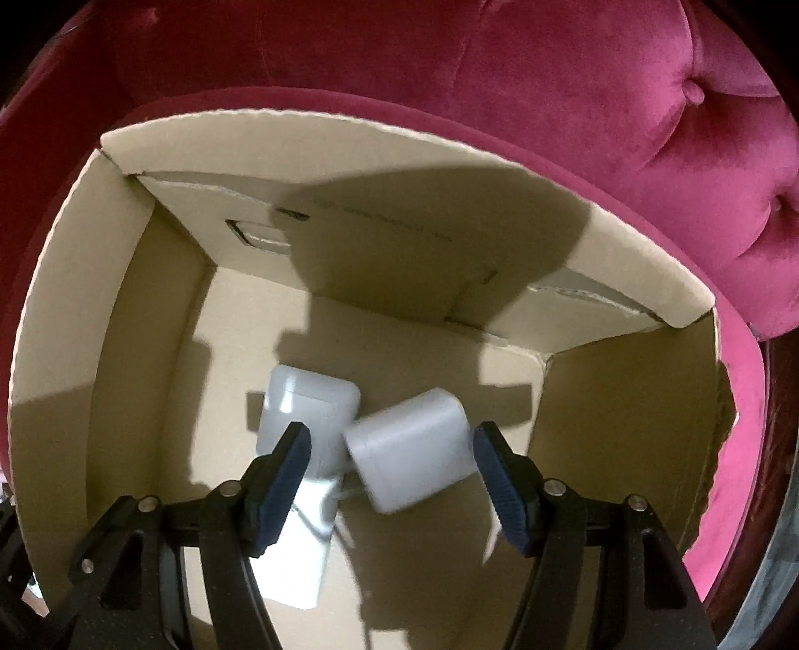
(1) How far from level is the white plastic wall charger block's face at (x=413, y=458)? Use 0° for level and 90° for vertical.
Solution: 11 deg
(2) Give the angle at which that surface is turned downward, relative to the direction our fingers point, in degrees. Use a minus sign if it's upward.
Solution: -17
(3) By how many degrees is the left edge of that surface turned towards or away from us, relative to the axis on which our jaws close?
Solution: towards us by 13 deg
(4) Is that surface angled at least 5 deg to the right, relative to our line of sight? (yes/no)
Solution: yes
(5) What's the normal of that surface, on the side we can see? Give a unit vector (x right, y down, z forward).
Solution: (0.24, -0.11, -0.97)
